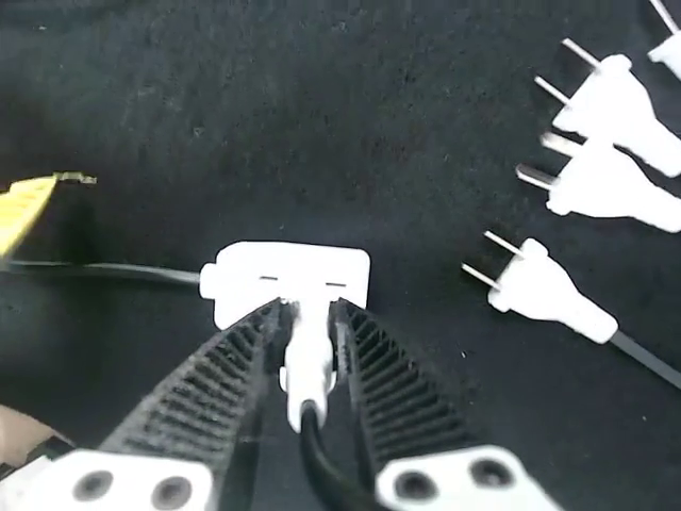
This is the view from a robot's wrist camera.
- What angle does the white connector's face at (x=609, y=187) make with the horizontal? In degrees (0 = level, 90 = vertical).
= 1°.
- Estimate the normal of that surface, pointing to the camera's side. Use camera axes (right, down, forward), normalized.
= [-0.10, 0.21, -0.97]
